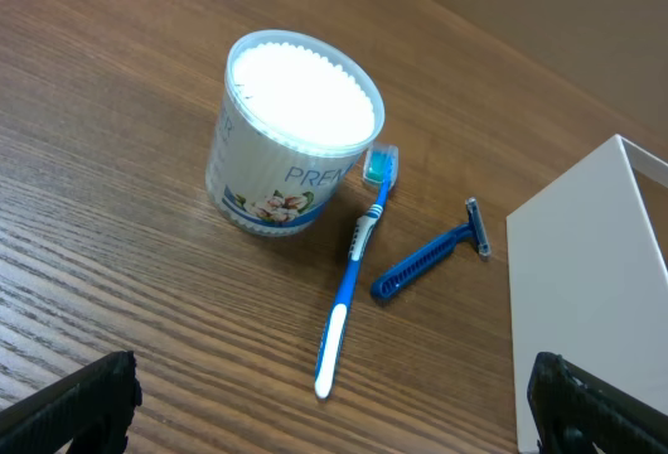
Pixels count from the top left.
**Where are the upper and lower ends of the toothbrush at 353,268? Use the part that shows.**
391,146 and 313,396

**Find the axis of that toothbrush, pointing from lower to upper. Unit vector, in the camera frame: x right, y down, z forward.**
(0.28, -0.73, 0.62)

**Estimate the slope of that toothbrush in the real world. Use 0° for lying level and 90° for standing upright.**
1°

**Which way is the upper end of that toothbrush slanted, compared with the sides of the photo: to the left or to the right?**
to the right

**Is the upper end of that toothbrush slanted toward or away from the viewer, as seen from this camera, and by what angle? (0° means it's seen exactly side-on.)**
away from the viewer by 38°

